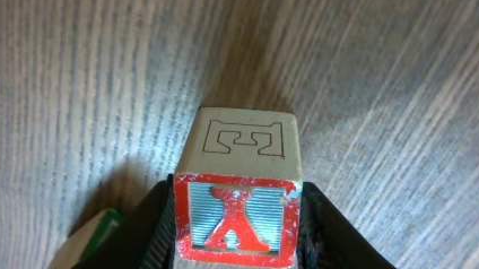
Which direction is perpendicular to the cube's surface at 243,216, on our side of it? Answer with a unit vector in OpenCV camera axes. x=-0.07, y=0.46, z=-0.88
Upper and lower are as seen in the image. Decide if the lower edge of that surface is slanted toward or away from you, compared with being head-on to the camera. Away
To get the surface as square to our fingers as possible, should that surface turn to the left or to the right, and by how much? Turn it 4° right
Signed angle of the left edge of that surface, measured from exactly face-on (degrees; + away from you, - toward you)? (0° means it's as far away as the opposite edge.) 4
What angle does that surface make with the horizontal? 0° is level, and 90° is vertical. 7°
